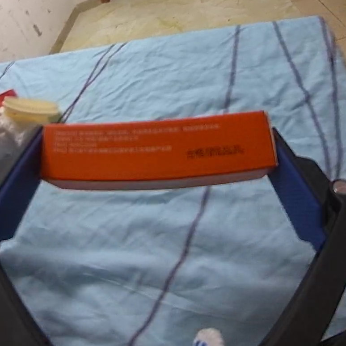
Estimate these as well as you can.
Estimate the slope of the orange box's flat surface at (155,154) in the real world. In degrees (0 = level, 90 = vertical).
24 degrees
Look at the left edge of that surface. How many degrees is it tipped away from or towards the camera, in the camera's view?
away from the camera by 4 degrees
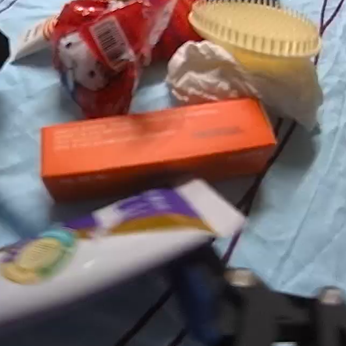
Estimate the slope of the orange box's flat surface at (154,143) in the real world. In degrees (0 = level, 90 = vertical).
1 degree
